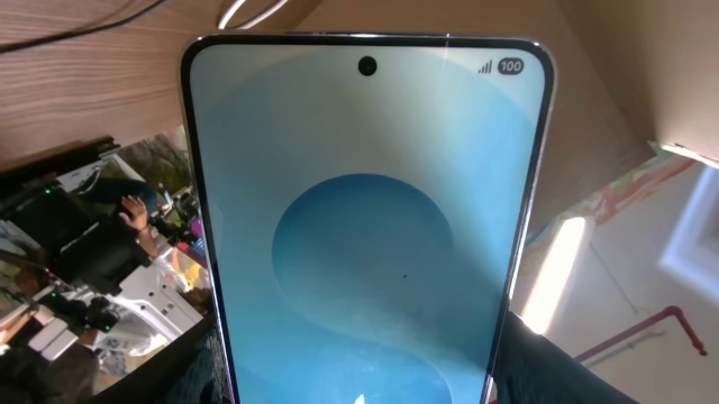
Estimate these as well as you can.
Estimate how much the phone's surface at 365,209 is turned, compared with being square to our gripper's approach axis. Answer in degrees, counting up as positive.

7

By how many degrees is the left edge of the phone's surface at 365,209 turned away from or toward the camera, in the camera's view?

Toward the camera by 2°

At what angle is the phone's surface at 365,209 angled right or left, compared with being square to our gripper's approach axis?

Right by 1°

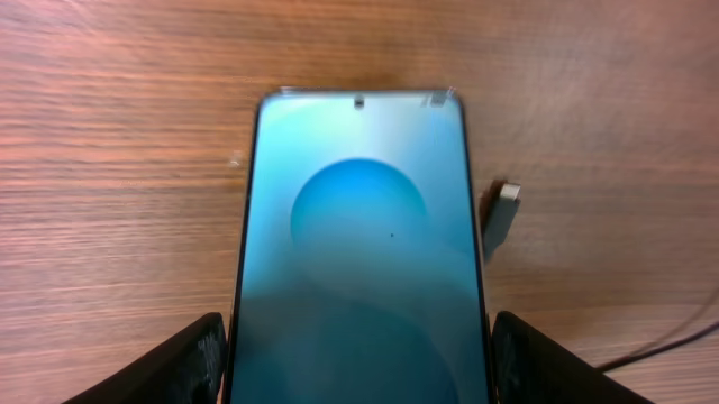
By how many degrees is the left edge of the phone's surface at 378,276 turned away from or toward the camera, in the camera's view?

Toward the camera by 4°

